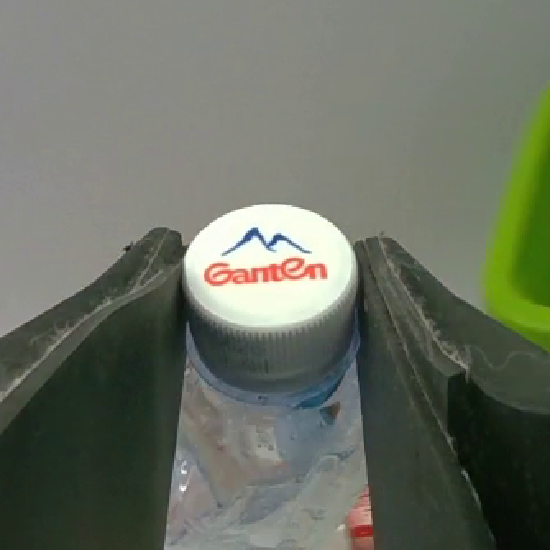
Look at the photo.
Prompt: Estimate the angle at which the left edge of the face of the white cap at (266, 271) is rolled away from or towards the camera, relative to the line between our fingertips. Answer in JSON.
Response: {"direction": "away", "degrees": 5}

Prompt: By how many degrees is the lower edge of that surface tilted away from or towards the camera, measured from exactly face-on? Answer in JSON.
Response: {"direction": "towards", "degrees": 36}

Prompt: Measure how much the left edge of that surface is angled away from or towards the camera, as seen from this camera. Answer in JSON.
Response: {"direction": "away", "degrees": 8}

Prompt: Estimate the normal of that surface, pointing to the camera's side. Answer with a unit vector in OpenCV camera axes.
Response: (-0.10, -0.58, -0.81)

